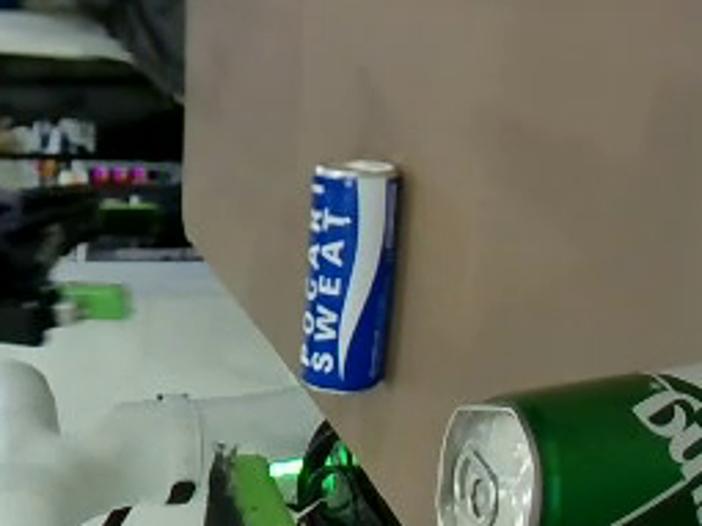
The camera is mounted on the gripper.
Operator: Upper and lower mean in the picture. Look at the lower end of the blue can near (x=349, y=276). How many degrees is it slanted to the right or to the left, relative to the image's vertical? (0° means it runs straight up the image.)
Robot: left by 6°
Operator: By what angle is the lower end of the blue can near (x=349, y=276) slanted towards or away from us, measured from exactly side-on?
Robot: away by 10°
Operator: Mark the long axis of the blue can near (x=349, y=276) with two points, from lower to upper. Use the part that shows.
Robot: (x=336, y=391) and (x=359, y=160)
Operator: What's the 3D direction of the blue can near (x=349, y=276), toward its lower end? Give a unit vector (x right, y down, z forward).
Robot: x=-0.09, y=0.98, z=0.17
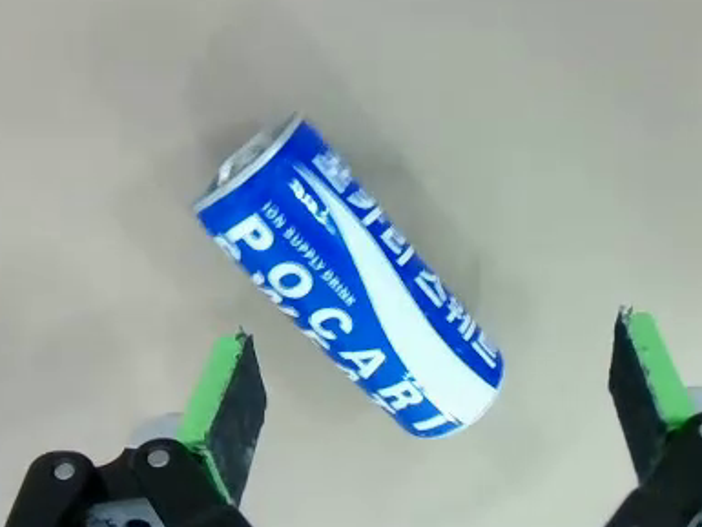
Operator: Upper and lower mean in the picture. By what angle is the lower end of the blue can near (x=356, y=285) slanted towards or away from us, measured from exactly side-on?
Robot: away by 25°
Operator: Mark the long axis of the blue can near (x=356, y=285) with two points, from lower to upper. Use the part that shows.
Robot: (x=476, y=419) and (x=241, y=147)
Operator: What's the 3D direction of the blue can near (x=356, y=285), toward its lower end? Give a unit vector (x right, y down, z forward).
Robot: x=0.60, y=0.71, z=0.37
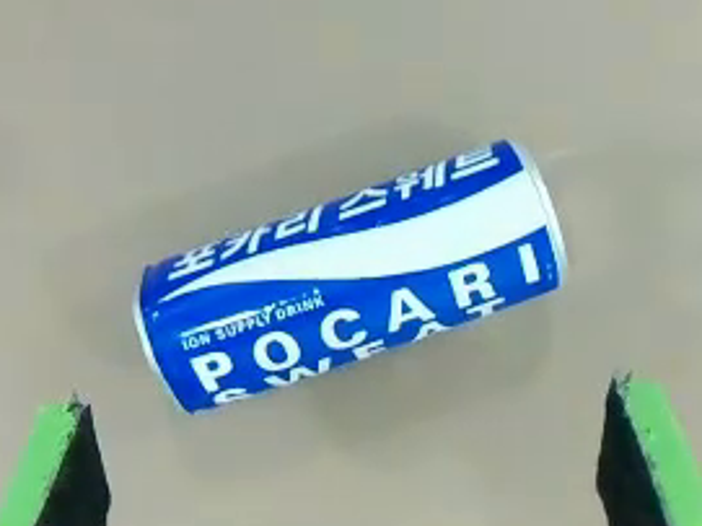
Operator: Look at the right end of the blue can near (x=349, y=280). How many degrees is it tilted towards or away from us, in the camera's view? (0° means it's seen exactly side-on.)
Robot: towards by 3°
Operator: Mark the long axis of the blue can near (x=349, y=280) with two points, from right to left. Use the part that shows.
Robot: (x=550, y=200) and (x=147, y=354)
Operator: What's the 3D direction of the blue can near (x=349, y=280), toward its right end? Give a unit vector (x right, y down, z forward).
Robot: x=0.93, y=-0.36, z=-0.05
